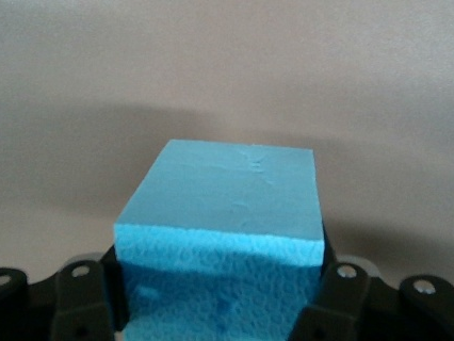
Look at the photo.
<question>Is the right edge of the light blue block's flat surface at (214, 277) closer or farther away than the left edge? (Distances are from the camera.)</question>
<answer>closer</answer>
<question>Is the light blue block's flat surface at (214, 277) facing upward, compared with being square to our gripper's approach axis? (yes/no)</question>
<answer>no</answer>
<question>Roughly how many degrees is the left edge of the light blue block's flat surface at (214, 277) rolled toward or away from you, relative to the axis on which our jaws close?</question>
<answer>away by 5 deg</answer>
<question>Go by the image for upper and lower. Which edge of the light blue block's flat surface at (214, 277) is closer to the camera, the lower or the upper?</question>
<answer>upper</answer>
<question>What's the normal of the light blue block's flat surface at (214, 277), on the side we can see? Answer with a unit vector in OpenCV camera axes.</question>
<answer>(-0.14, 0.45, -0.88)</answer>
